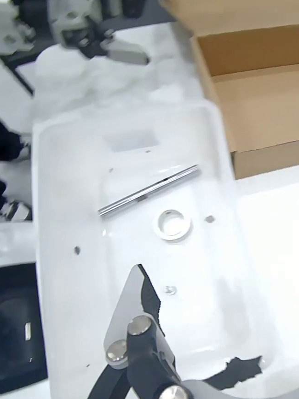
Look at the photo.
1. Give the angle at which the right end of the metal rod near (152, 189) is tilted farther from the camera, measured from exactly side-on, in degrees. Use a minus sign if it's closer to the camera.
-7
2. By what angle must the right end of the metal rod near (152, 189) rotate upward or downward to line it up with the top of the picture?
Turn it 24 degrees down.
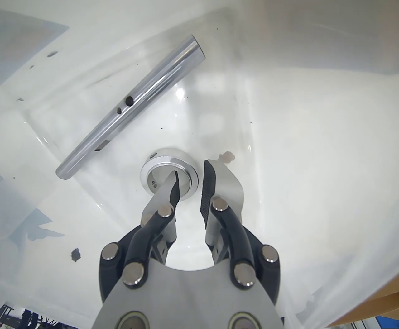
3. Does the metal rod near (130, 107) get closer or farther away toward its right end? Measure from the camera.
Closer.
